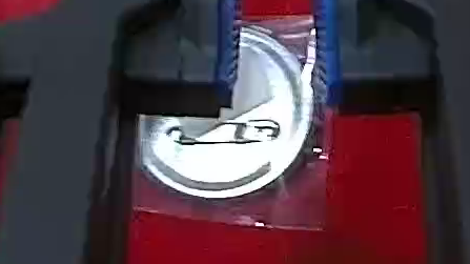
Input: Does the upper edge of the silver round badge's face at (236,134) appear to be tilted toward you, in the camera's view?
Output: no
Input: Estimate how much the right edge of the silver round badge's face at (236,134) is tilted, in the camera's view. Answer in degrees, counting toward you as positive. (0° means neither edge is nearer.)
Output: 20
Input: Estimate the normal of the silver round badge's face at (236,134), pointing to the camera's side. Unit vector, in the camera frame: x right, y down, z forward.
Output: [-0.34, -0.16, -0.93]
